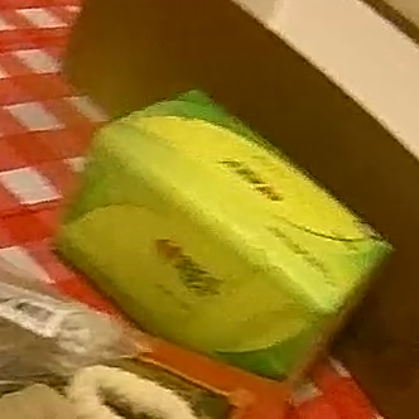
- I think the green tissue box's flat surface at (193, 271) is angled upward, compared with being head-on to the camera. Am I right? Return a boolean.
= False
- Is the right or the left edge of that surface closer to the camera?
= Right
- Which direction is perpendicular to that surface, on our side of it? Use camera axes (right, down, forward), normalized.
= (-0.47, 0.27, -0.84)
